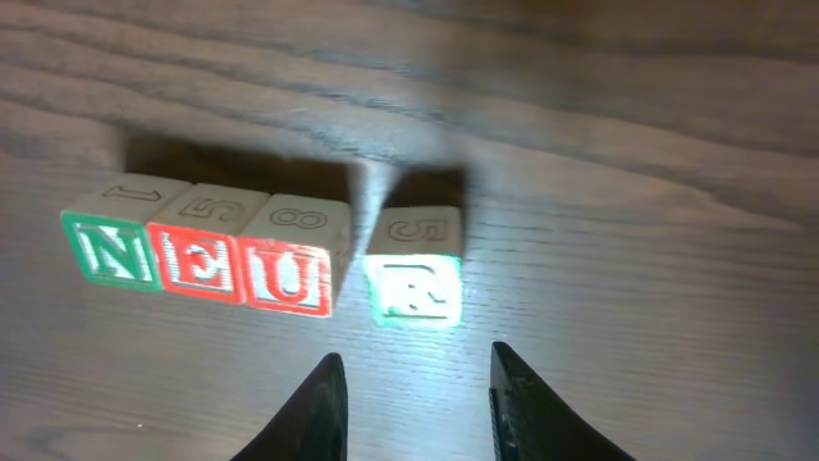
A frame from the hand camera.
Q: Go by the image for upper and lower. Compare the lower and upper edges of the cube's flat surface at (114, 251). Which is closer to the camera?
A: upper
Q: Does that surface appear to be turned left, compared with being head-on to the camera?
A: yep
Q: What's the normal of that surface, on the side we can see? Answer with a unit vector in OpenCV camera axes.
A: x=-0.12, y=0.51, z=-0.85
